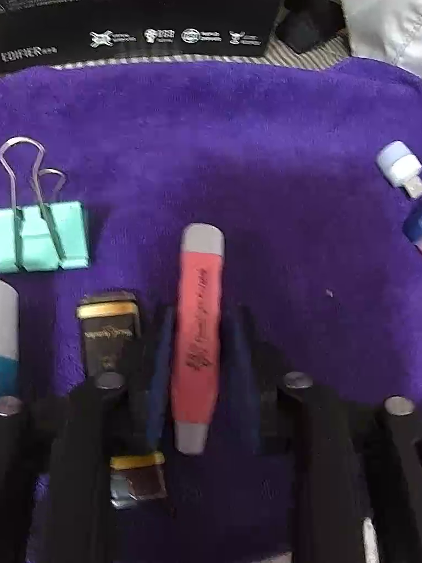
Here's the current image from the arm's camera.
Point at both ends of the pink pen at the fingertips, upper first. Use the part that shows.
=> (205,223) and (190,455)
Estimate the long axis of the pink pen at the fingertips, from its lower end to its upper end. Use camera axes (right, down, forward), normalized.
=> [0.05, -0.94, 0.34]
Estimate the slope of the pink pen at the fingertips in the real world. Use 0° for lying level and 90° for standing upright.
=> 1°
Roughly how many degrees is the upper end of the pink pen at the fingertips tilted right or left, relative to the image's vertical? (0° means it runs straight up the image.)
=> 4° right
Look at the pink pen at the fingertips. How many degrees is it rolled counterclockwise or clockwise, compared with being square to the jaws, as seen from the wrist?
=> 5° clockwise
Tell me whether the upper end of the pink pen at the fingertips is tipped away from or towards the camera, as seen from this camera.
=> Away
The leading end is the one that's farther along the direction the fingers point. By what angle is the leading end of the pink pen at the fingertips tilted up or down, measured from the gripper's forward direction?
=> 46° up
